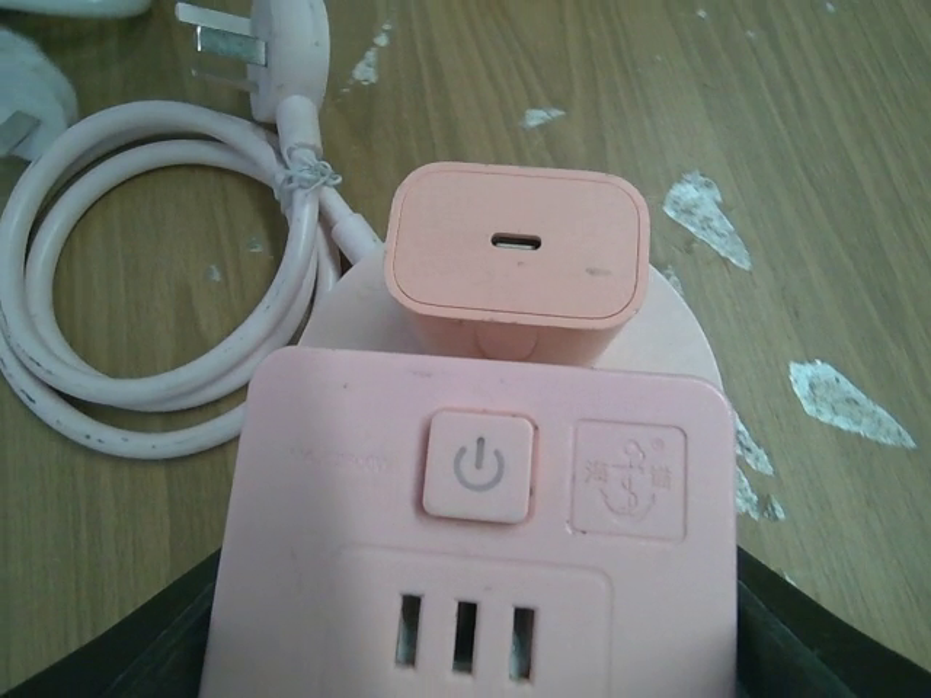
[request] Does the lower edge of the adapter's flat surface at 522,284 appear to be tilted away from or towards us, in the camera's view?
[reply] Towards
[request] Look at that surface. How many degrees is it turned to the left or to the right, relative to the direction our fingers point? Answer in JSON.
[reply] {"direction": "left", "degrees": 3}
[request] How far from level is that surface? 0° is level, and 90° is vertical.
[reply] 2 degrees
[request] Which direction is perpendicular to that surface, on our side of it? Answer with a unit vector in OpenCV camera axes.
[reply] (-0.05, -0.25, -0.97)
